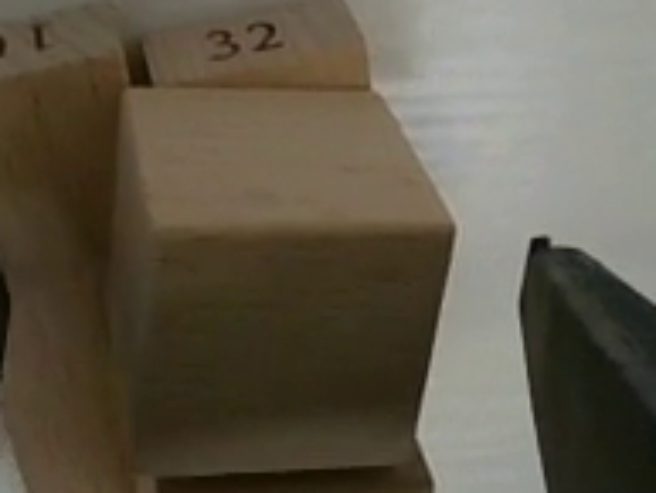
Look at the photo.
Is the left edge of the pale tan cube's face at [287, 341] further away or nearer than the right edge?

nearer

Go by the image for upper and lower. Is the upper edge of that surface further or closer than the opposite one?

closer

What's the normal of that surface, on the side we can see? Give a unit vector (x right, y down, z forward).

[0.22, 0.55, -0.81]

